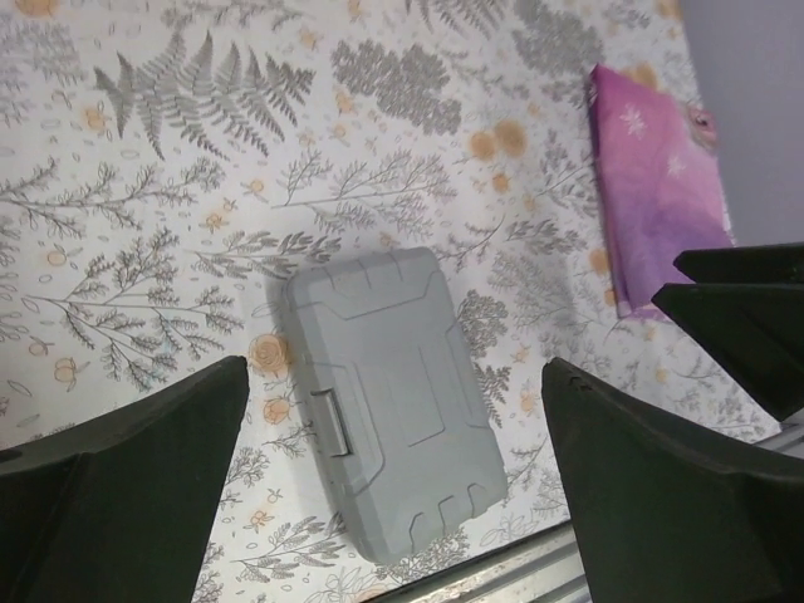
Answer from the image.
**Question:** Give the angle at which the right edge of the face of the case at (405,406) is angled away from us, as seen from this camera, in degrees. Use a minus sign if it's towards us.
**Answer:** 28

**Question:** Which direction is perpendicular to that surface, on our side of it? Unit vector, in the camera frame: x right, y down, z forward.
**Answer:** (0.46, -0.19, -0.87)

